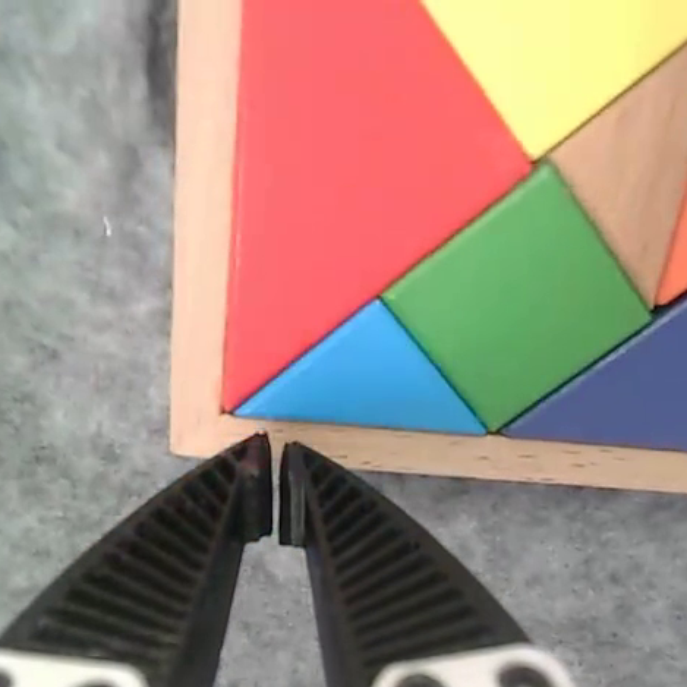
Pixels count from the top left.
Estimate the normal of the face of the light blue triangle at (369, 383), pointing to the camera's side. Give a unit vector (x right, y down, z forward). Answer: (0.07, 0.31, -0.95)
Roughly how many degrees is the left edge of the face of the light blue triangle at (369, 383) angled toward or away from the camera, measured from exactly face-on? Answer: Toward the camera by 6 degrees.
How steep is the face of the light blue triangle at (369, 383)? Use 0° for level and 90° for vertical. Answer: 3 degrees.
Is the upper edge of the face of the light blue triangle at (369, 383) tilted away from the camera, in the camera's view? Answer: Nope.
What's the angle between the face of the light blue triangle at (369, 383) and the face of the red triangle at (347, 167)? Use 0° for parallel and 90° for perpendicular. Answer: 2 degrees.
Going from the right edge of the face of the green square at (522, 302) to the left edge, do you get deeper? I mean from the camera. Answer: Nope.
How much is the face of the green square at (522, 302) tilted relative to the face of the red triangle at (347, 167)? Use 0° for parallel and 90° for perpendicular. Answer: 1 degree.
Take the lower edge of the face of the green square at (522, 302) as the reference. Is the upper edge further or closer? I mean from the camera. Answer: Closer.
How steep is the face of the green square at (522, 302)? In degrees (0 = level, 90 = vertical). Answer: 2 degrees.
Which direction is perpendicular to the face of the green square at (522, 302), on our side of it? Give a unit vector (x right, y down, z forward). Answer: (0.09, 0.29, -0.95)
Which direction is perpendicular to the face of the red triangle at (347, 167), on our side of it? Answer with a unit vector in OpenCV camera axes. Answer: (0.06, 0.29, -0.96)
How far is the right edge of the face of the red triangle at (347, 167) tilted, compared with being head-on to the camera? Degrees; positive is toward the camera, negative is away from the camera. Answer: -4
